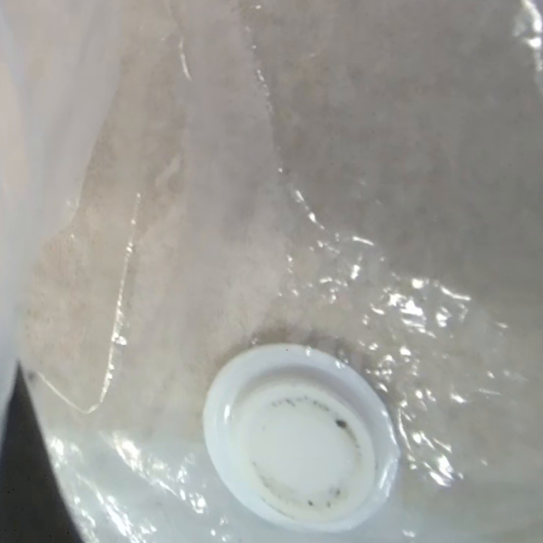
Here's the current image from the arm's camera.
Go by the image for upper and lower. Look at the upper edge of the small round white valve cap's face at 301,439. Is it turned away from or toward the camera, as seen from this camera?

toward

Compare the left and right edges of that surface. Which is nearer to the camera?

left

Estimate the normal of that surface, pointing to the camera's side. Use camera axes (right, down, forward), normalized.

[0.17, 0.17, -0.97]

